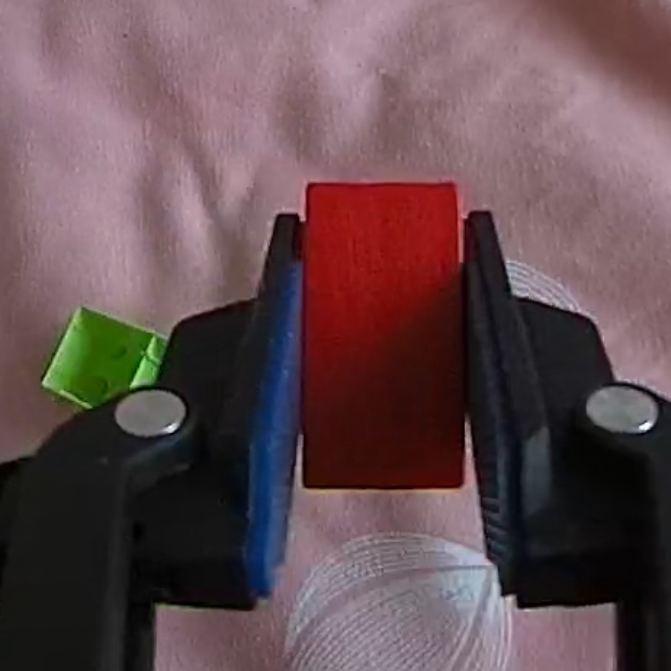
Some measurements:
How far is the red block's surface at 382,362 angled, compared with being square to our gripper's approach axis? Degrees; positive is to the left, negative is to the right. 3
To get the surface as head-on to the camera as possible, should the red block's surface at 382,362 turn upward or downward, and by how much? turn it upward by 3 degrees
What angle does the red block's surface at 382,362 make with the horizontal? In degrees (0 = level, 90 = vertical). 10 degrees
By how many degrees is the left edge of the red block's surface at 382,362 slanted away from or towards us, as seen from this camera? away from us by 2 degrees
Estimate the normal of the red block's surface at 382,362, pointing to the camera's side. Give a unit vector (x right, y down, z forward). x=-0.09, y=0.03, z=-1.00
